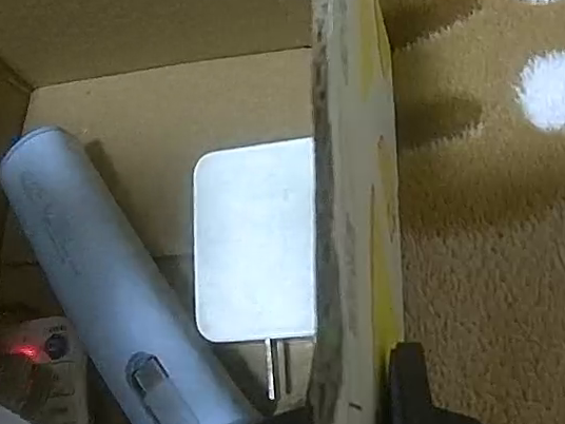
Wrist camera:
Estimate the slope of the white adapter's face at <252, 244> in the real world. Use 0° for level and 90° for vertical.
9 degrees
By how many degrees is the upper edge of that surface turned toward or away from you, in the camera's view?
away from me by 12 degrees
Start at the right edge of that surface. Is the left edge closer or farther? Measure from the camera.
farther
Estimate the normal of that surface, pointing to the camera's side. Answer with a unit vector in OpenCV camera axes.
x=-0.30, y=-0.25, z=-0.92
